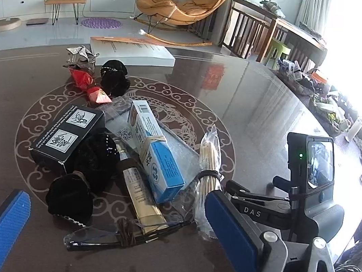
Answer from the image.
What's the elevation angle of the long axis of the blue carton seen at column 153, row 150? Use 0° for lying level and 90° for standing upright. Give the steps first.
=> Ends: upper column 133, row 100; lower column 171, row 200
Axis, lower to upper (right, down, forward): (-0.38, -0.74, 0.55)
Up: (0.32, -0.69, -0.65)
Result: 2°
